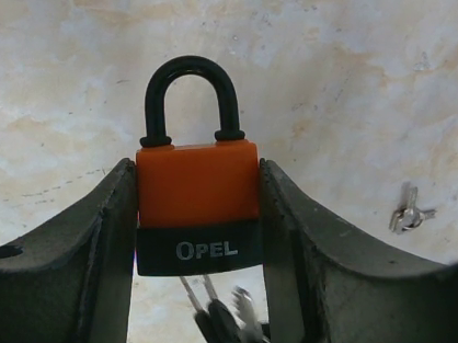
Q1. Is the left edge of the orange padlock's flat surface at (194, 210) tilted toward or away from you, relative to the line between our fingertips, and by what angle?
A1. Toward me by 6 degrees

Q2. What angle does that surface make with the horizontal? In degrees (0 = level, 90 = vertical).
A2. 30 degrees

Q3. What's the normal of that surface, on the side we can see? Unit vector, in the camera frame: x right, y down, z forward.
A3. [0.15, 0.07, -0.99]

